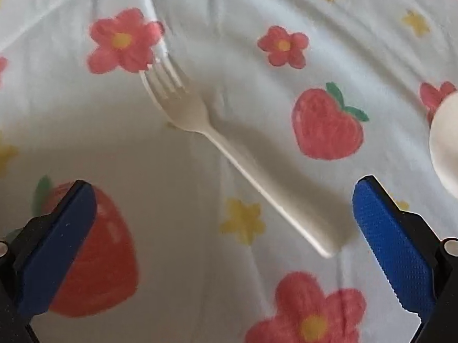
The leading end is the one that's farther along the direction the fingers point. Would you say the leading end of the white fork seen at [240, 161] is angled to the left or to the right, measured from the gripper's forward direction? To the left.
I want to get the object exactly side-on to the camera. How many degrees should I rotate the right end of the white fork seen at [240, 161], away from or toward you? Turn it away from me by 7 degrees.
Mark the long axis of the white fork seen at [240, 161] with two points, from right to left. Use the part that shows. [337, 251] and [146, 67]
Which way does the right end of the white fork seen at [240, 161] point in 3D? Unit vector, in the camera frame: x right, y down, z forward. x=0.71, y=0.70, z=-0.10
